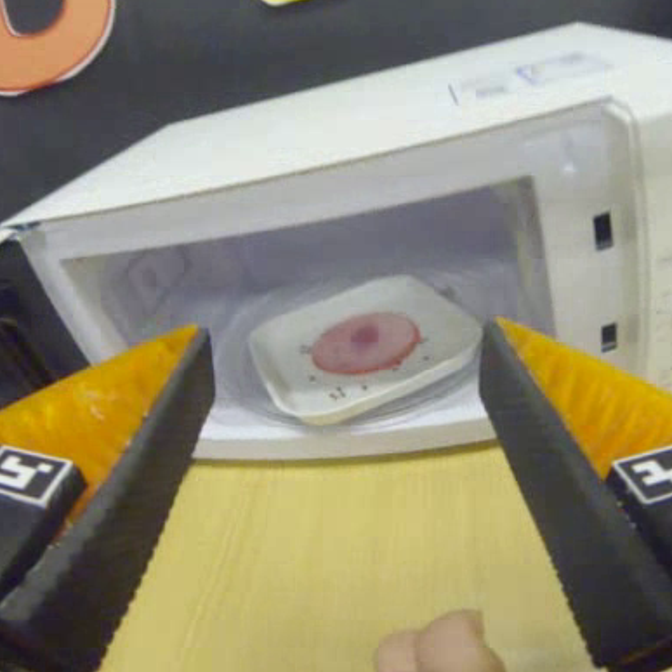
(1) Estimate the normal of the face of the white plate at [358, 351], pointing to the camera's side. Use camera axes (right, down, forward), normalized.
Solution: [-0.28, -0.71, -0.64]
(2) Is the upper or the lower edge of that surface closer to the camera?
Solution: the lower edge
